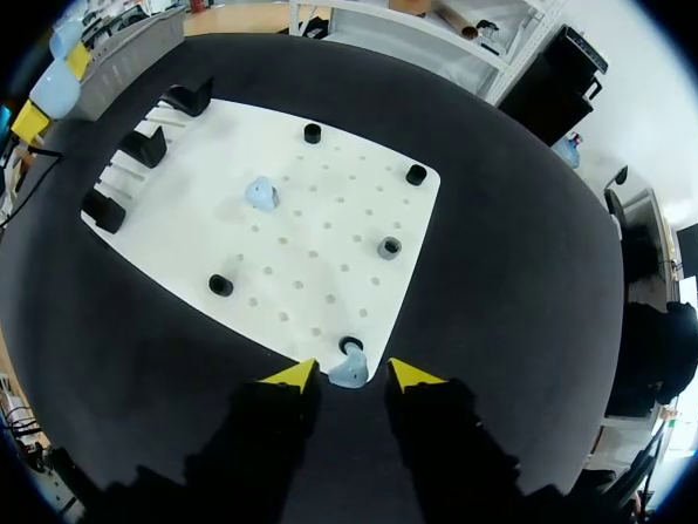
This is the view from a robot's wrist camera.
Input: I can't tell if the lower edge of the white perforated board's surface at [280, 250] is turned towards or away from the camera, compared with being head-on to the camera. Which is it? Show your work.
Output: Normal (right, down, forward): (0.13, -0.25, -0.96)
Result: Towards the camera.
